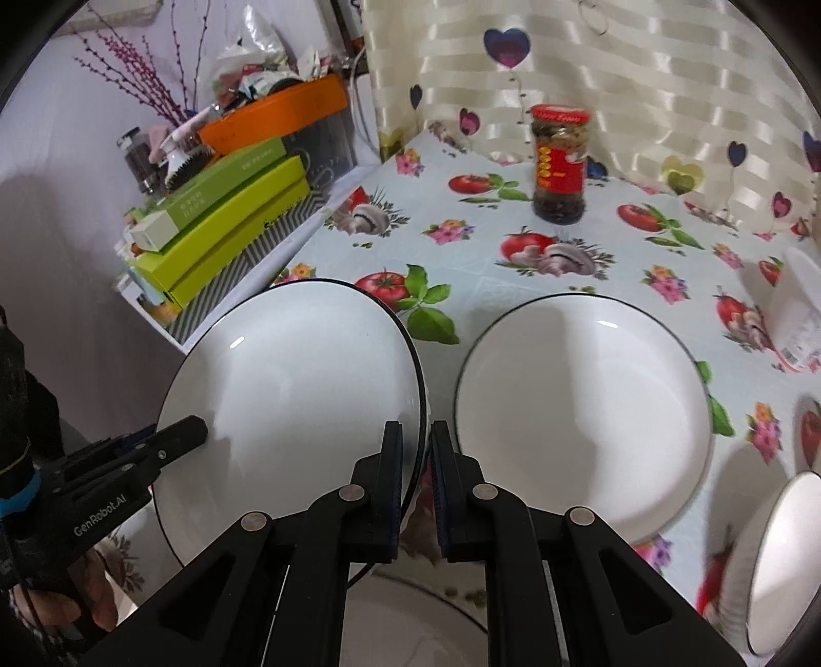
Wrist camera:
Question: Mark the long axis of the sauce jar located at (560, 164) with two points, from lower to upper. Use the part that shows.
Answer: (559, 224) and (557, 105)

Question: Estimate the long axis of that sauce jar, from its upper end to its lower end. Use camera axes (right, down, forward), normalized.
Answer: [0.23, 0.64, 0.73]

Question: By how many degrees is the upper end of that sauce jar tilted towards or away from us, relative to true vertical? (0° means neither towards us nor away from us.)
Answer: 0°

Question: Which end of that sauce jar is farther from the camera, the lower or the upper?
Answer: The lower end

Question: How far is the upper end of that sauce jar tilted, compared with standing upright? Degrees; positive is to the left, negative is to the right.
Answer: 2

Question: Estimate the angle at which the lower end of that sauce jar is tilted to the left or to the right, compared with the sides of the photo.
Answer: 1° to the right

